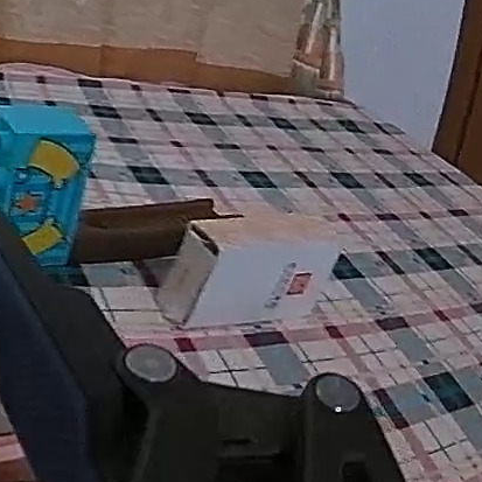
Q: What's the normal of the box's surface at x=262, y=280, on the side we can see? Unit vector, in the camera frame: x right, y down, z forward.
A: x=0.54, y=0.53, z=-0.66
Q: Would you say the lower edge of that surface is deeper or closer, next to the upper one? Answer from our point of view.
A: Deeper
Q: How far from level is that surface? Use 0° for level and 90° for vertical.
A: 90°
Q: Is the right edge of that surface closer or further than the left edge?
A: Further
